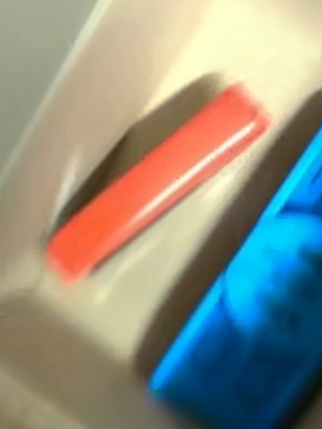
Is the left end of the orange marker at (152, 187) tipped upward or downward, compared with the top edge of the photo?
downward
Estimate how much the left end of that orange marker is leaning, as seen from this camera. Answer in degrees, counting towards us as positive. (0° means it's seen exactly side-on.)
-2
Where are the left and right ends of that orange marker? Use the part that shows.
(54, 266) and (255, 103)
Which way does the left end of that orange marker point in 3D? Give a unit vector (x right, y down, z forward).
[-0.78, 0.63, 0.05]
